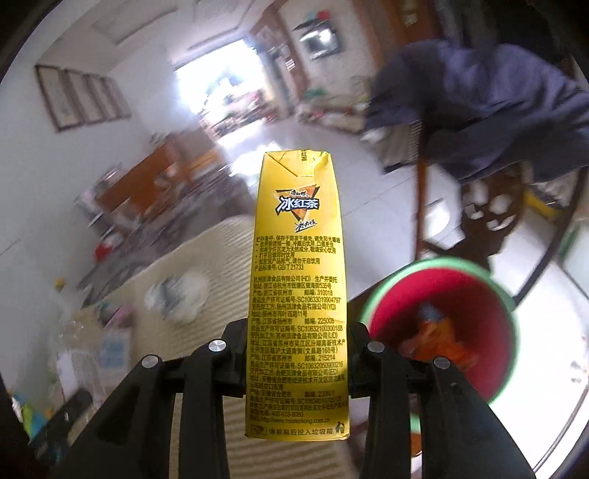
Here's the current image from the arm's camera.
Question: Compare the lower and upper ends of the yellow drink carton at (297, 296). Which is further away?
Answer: The upper end.

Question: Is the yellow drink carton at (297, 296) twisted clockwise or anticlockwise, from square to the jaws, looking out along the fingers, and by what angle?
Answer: 1 deg clockwise.

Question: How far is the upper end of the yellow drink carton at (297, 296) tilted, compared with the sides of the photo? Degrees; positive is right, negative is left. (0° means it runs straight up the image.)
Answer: 1

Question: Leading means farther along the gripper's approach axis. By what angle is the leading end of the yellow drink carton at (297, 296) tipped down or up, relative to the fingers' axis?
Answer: 55 deg up.

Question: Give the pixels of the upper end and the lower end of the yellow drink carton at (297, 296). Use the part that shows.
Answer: (299, 149) and (294, 442)

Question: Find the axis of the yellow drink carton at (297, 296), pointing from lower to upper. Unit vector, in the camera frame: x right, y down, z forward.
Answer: x=0.02, y=-0.93, z=0.38

